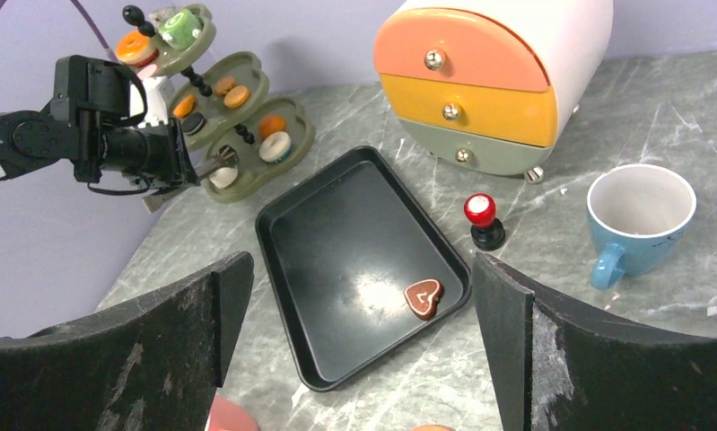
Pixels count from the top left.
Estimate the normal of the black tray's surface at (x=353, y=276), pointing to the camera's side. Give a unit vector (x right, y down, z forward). (-0.41, -0.55, -0.73)
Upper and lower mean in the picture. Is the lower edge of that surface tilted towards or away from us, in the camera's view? towards us
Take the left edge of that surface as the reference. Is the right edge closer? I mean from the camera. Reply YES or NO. YES
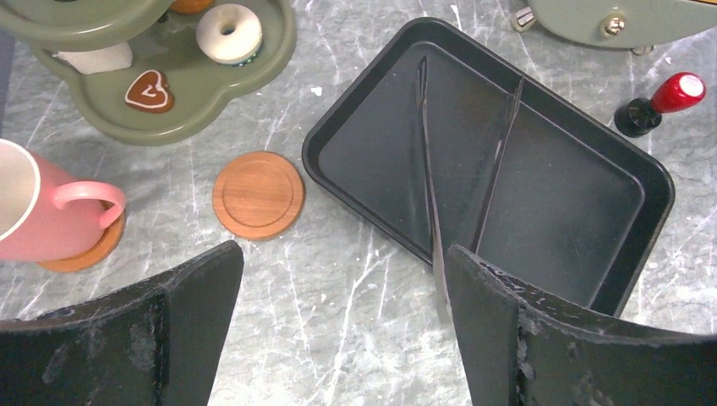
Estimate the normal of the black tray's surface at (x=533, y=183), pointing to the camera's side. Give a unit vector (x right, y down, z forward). (0.07, -0.26, -0.96)
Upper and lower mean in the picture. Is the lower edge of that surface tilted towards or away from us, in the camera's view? towards us
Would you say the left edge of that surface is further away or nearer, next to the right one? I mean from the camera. nearer
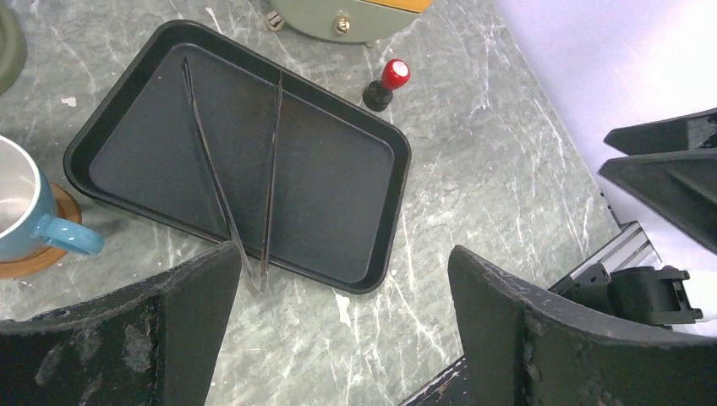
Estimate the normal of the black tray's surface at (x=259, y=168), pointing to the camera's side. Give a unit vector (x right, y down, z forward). (0.42, -0.32, -0.85)
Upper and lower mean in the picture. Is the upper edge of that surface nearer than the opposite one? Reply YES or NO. NO
